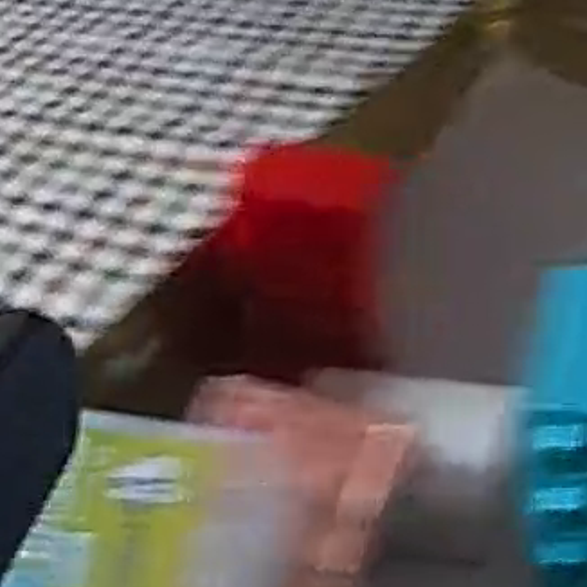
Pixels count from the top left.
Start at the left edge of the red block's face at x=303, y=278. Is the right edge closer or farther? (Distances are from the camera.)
closer
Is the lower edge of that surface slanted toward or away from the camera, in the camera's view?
away
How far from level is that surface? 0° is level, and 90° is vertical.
90°
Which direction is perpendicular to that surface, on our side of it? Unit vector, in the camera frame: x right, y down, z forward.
(-0.31, 0.63, -0.71)
